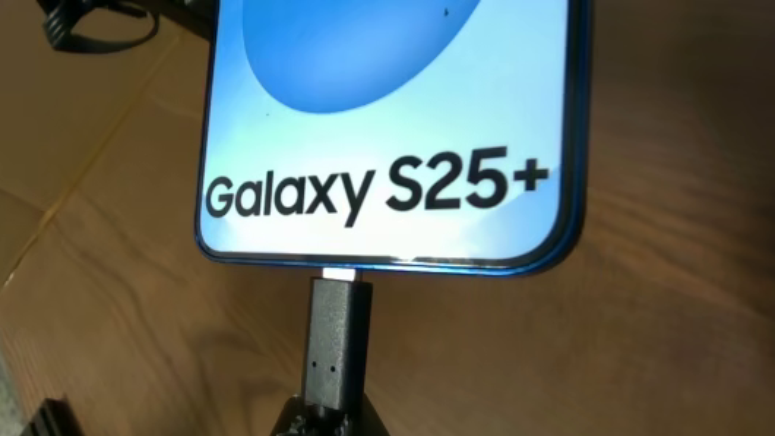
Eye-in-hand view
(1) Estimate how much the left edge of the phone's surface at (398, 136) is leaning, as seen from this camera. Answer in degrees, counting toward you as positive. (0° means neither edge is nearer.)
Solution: -23
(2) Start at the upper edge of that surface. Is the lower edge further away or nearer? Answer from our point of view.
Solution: nearer
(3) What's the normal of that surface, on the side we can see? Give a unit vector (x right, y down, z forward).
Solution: x=-0.39, y=-0.16, z=-0.91
